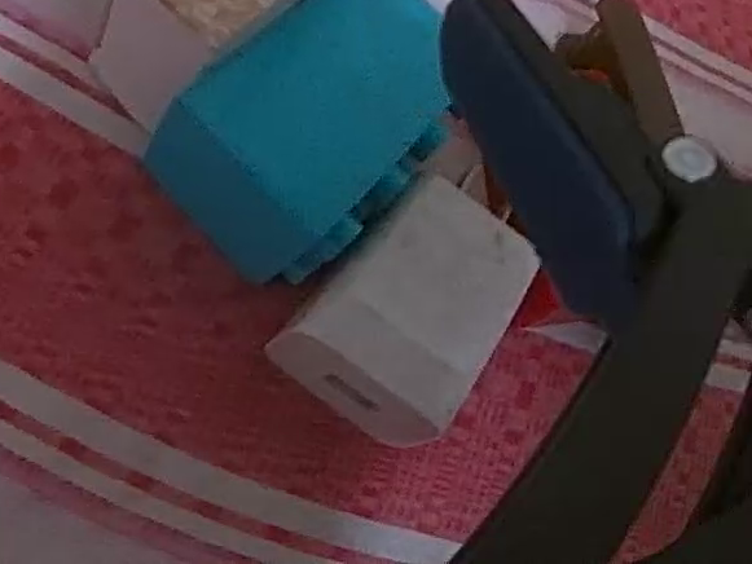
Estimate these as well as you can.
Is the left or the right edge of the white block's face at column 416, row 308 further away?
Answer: The right edge
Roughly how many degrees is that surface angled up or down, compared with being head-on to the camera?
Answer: Up by 16 degrees
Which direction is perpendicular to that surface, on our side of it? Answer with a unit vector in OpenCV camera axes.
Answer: (0.45, -0.27, -0.85)
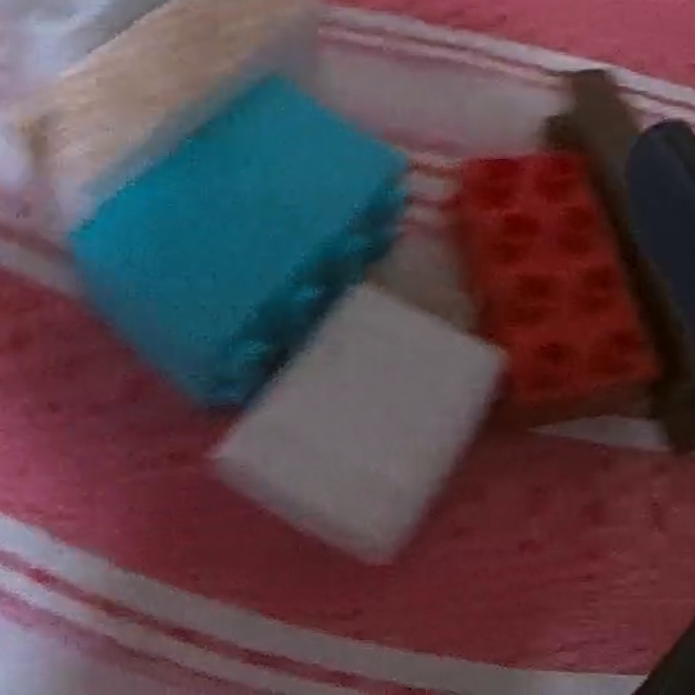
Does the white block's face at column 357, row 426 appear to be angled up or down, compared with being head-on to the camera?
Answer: Up
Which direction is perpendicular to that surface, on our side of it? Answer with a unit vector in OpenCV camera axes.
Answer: (0.14, -0.39, -0.91)
